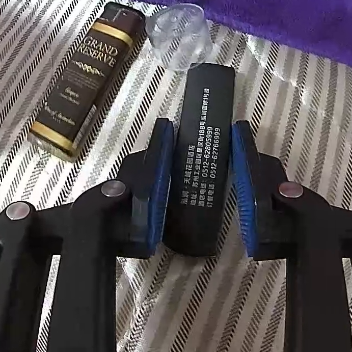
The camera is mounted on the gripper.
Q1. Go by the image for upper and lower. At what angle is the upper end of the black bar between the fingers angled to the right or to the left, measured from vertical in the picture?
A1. to the right by 8°

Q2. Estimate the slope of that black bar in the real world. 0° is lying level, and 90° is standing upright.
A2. 2°

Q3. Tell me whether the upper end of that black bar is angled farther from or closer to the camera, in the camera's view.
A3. farther from the camera

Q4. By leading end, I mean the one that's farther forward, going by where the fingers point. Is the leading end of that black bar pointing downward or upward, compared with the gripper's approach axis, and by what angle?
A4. upward by 43°

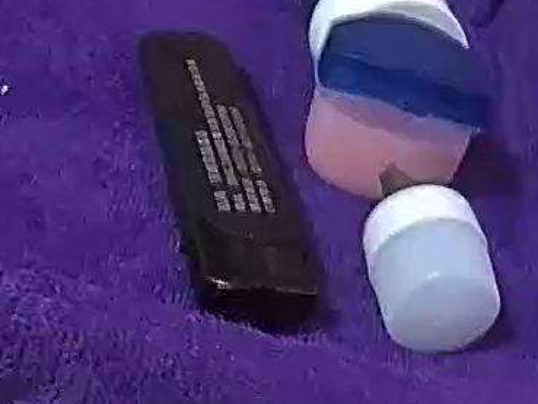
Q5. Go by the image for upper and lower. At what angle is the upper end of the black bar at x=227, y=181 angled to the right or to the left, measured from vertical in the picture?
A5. to the left by 18°

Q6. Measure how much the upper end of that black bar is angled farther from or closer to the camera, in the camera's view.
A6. farther from the camera by 45°

